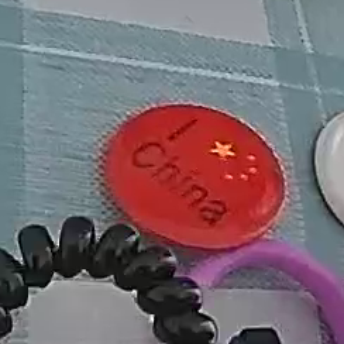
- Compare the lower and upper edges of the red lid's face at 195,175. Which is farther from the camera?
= The upper edge.
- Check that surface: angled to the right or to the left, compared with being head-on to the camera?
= To the right.
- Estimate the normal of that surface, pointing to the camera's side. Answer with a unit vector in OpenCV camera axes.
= (0.26, -0.54, -0.80)
